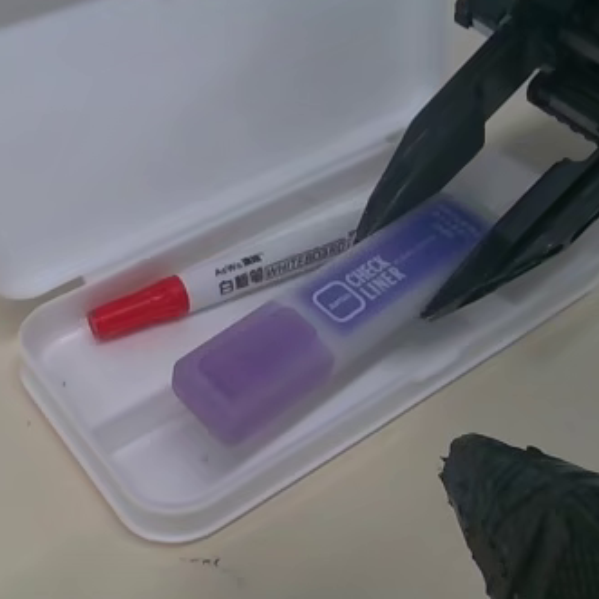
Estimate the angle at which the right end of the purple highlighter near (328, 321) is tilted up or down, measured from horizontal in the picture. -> Up by 38 degrees
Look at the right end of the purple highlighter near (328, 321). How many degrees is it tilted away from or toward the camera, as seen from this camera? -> Away by 31 degrees
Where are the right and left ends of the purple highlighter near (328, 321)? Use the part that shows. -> (475, 207) and (197, 422)
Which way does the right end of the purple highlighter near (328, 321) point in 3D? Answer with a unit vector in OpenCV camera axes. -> x=0.70, y=-0.53, z=0.48
